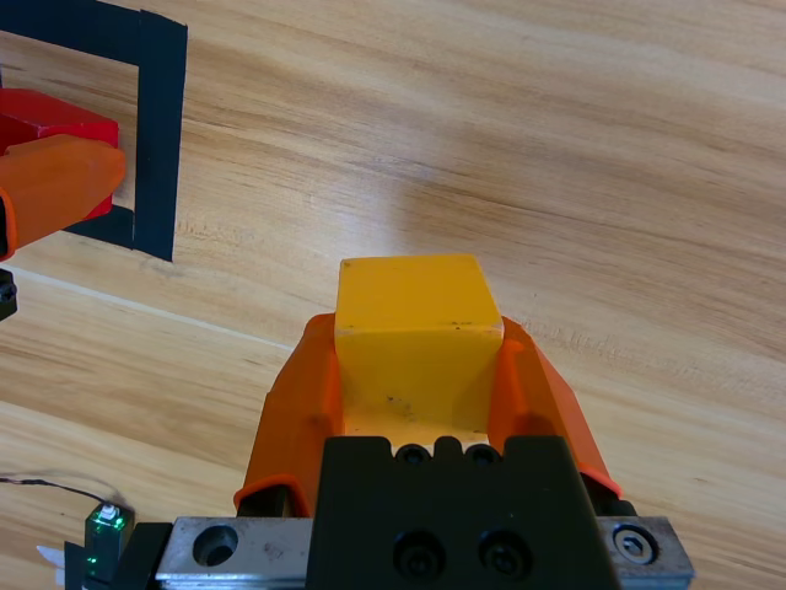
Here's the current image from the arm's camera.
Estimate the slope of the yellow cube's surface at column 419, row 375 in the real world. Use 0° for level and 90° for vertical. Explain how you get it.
Normal (right, down, forward): [0.00, 0.52, -0.85]
Up: [-0.13, 0.38, -0.92]
Result: 12 degrees.

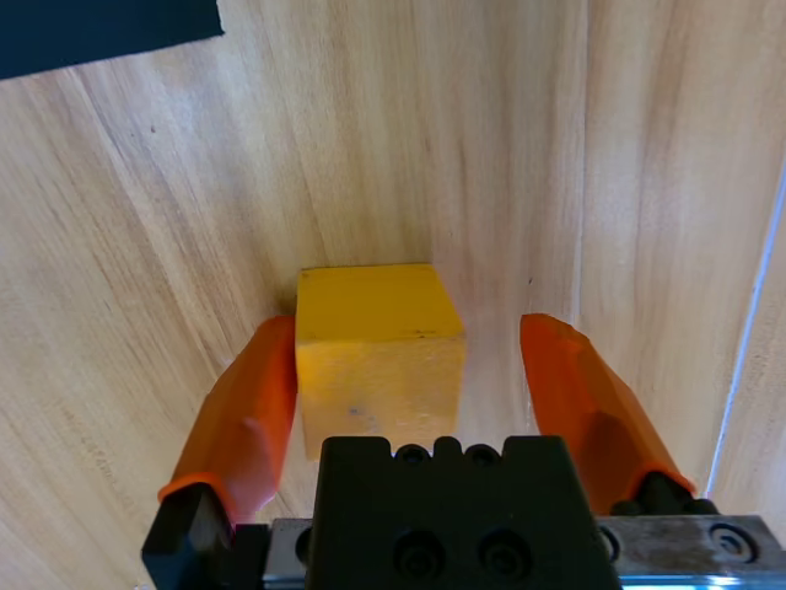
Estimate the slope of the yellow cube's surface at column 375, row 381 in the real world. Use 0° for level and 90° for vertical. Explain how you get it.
Normal (right, down, forward): [0.12, 0.47, -0.87]
Up: [0.14, 0.47, -0.87]
Result: 1 degree.

